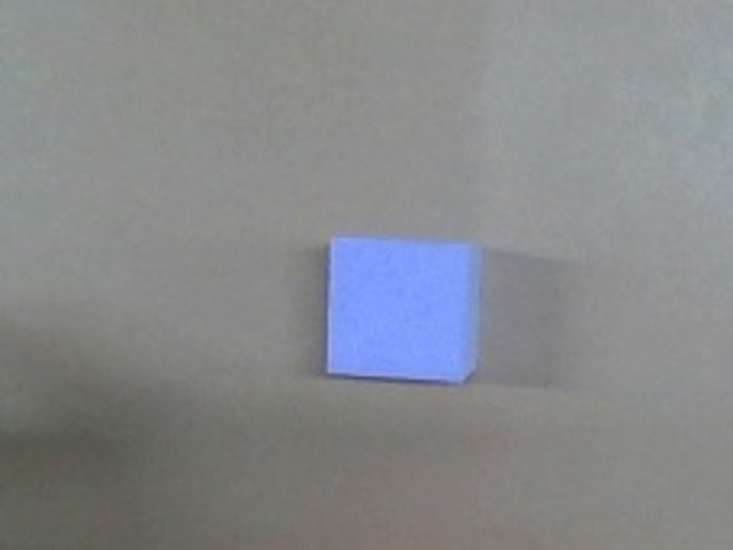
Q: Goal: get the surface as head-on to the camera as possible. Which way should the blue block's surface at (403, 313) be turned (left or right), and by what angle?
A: turn it right by 12°
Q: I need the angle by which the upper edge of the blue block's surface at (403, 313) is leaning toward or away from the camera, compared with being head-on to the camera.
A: toward the camera by 5°
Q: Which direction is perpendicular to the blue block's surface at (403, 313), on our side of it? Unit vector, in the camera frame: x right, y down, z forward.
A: (-0.23, 0.06, -0.97)
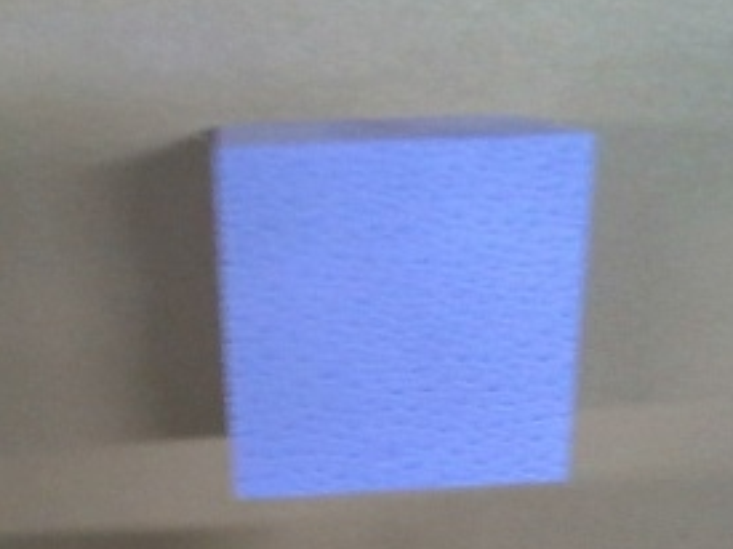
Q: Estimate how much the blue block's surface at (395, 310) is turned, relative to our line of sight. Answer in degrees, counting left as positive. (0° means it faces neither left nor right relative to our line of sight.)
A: -7
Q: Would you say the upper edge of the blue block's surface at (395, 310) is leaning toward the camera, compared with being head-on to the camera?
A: yes
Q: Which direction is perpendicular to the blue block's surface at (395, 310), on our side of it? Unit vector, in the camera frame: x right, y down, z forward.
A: (0.10, 0.20, -0.98)
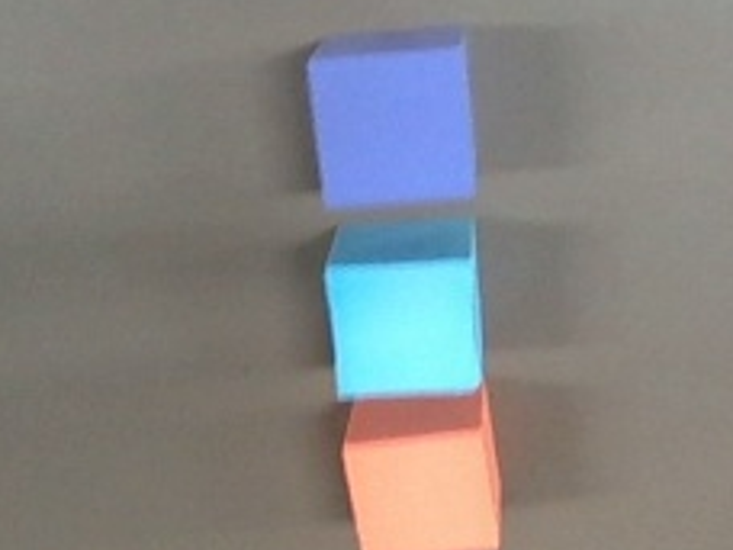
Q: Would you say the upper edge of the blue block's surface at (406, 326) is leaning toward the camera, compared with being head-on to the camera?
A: yes
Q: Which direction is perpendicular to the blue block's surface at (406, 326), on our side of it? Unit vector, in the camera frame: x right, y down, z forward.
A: (-0.14, 0.34, -0.93)
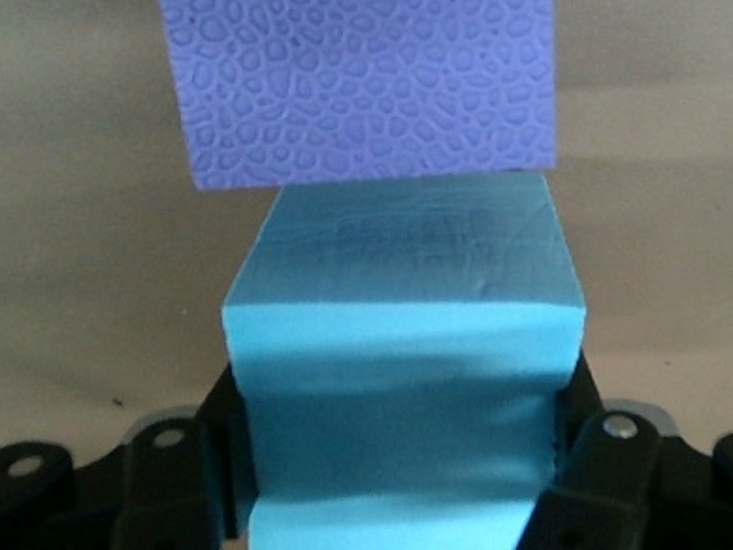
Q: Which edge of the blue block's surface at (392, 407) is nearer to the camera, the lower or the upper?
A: the upper edge
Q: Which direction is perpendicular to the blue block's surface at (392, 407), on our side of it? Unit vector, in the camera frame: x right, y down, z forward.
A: (-0.07, 0.52, -0.85)
